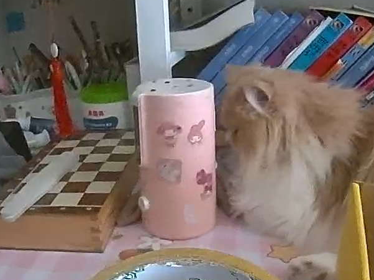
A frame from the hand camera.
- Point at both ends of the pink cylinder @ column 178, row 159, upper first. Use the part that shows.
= column 180, row 78 and column 175, row 240
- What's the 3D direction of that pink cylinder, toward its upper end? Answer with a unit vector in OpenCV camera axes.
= x=0.04, y=-0.95, z=-0.32
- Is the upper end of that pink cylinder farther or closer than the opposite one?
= closer
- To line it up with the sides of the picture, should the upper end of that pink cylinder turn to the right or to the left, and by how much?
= turn it left by 2 deg
